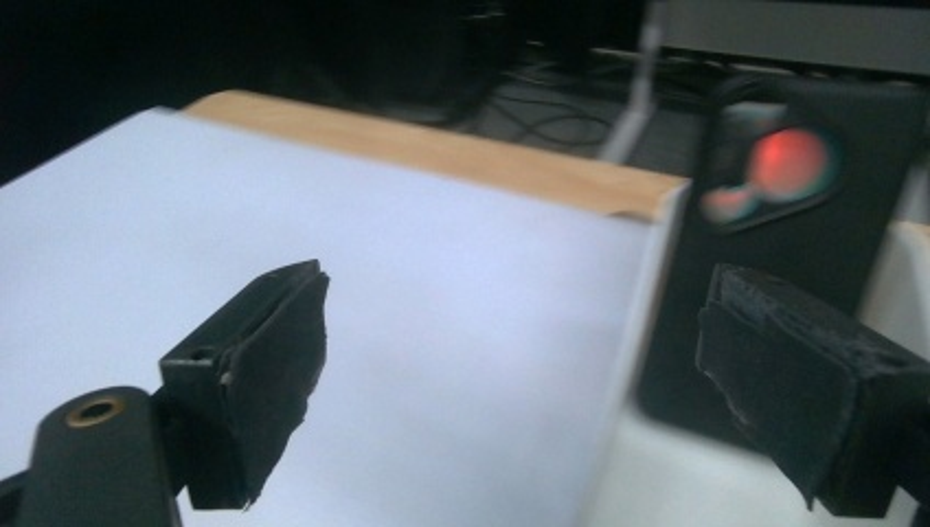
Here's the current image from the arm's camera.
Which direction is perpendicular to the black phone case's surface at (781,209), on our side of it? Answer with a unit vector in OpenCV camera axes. [-0.33, 0.21, -0.92]
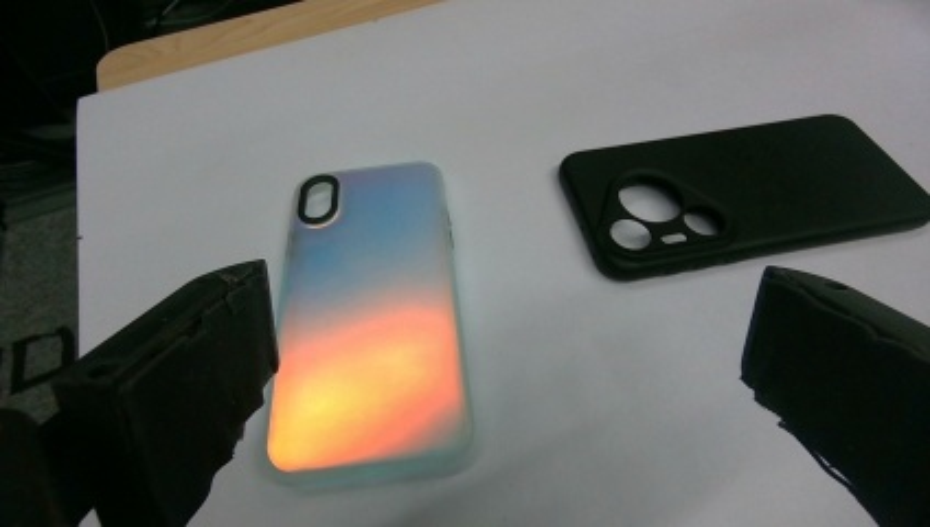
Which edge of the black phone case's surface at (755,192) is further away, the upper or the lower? Upper
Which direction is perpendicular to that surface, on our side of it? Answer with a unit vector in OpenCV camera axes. [-0.02, -0.56, -0.83]
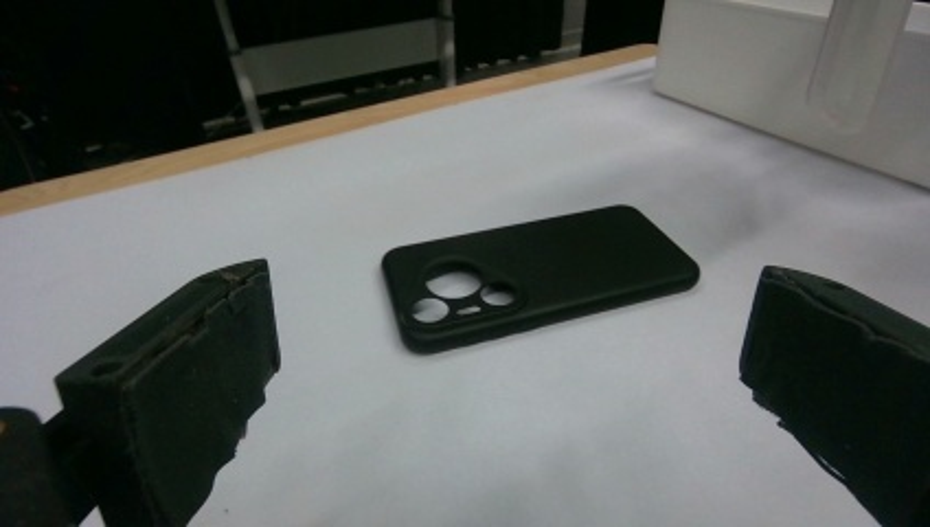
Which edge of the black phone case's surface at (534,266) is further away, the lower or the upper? Upper
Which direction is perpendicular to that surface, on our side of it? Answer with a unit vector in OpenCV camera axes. [-0.01, -0.77, -0.64]
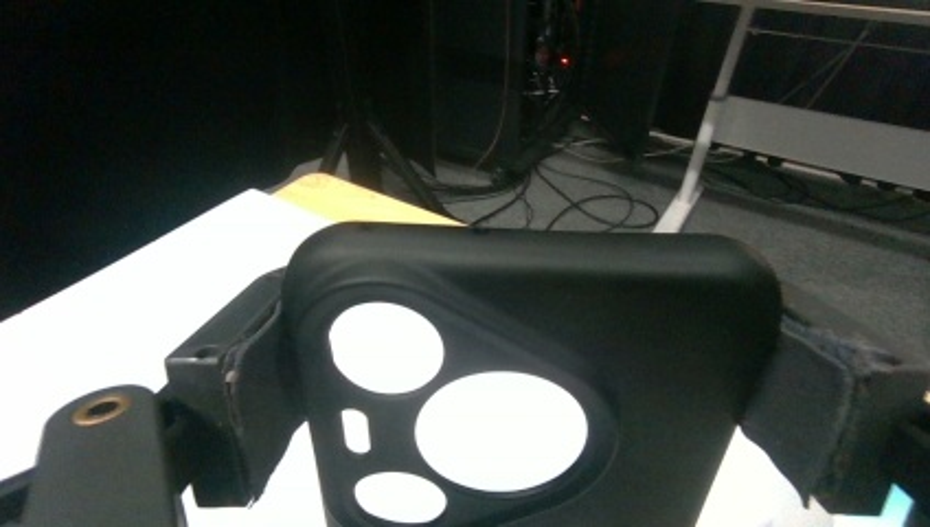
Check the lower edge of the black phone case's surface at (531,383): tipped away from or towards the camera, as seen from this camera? Away
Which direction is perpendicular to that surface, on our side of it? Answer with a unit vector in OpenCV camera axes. [-0.03, 0.38, -0.92]
